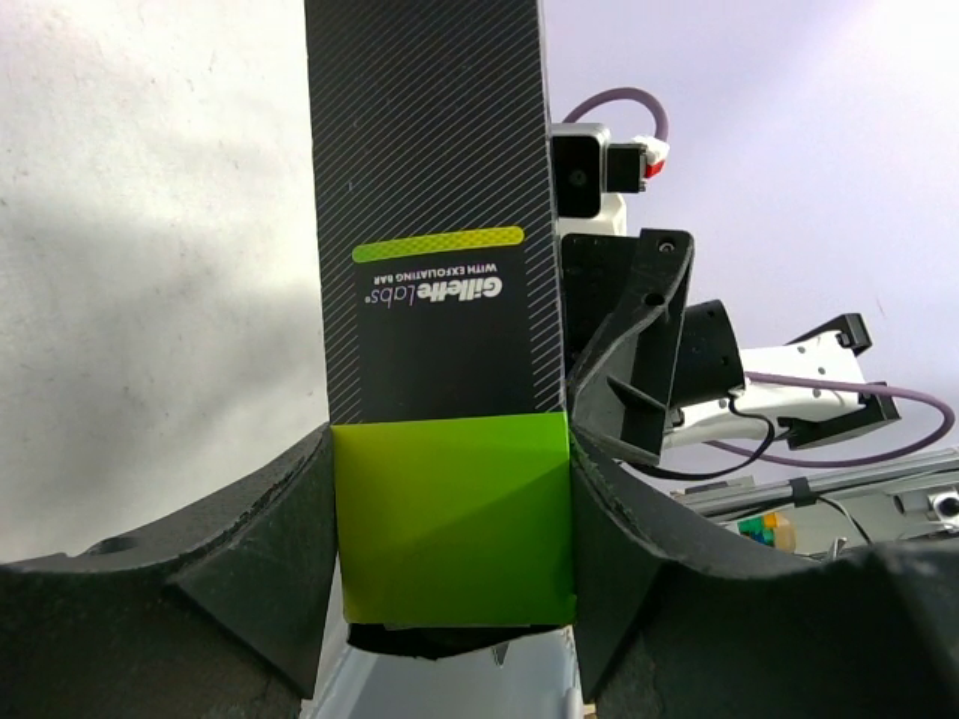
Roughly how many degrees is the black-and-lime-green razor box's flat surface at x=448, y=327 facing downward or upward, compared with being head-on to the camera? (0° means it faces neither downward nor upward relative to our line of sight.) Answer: Up by 7 degrees.
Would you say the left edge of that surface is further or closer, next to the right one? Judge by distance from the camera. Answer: Further.
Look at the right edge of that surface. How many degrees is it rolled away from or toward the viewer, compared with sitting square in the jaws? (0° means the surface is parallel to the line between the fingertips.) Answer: Toward by 9 degrees.
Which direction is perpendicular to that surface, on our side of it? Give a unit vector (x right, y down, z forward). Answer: [-0.16, -0.07, -0.98]
